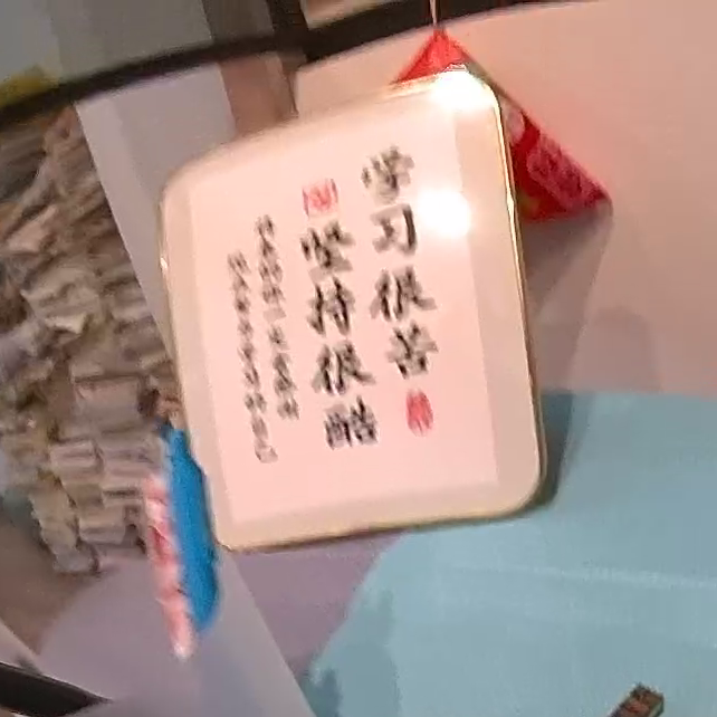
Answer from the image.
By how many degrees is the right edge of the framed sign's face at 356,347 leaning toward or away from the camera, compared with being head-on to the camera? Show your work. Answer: Normal (right, down, forward): (-0.36, -0.07, -0.93)
Result: toward the camera by 22°
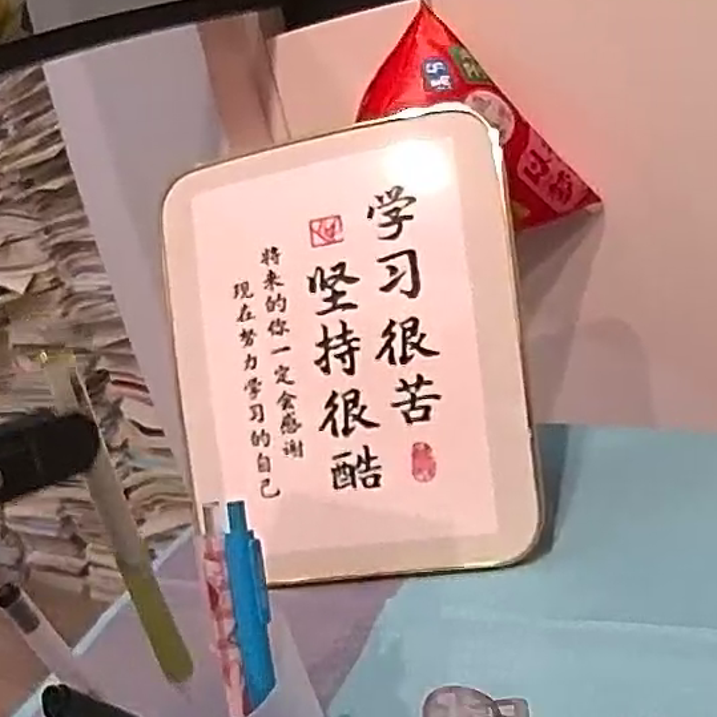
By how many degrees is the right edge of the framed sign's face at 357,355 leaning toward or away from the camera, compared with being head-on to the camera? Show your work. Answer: Normal (right, down, forward): (-0.30, -0.04, -0.95)
Result: toward the camera by 18°
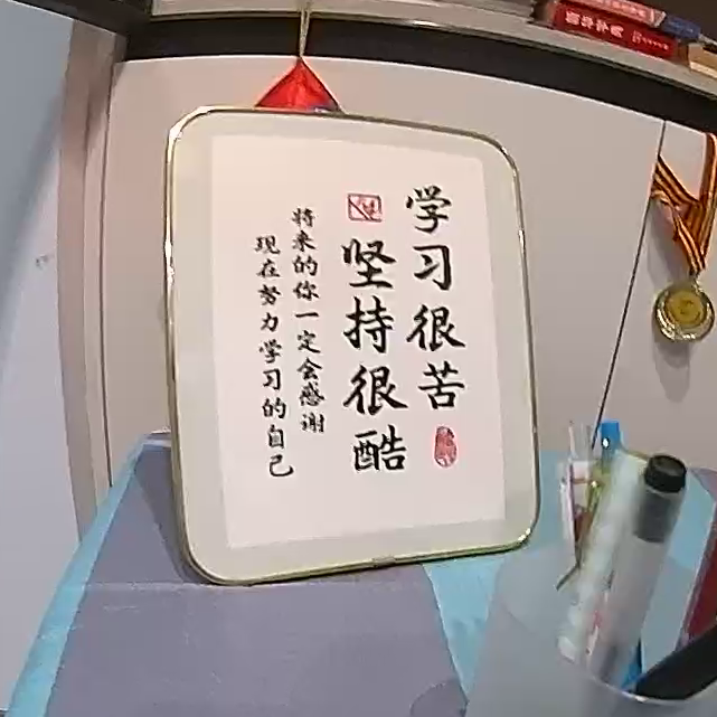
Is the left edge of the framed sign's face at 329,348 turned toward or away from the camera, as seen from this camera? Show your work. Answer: Normal (right, down, forward): (0.34, -0.16, -0.93)
Result: toward the camera
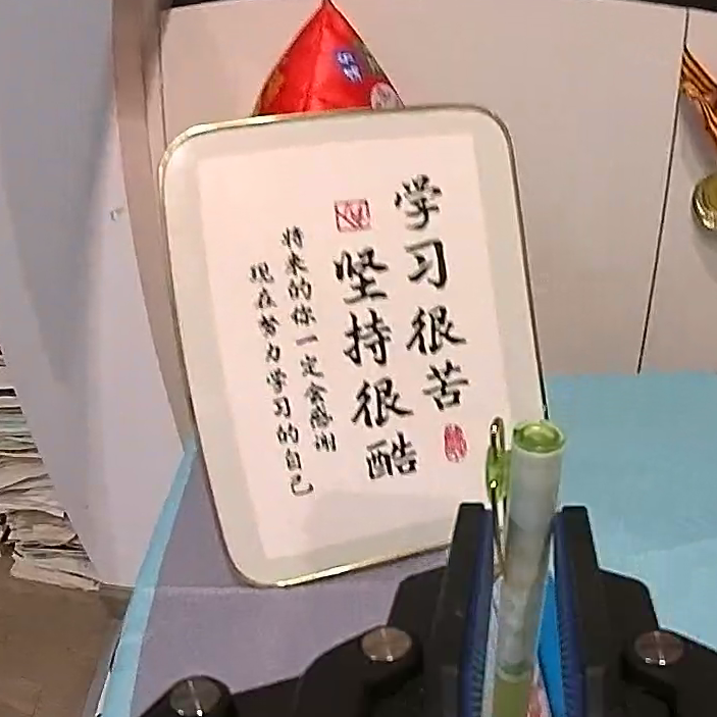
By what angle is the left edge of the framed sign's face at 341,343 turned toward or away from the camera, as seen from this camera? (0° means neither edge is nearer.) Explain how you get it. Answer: Normal (right, down, forward): (0.16, 0.06, -0.98)
Result: toward the camera by 8°
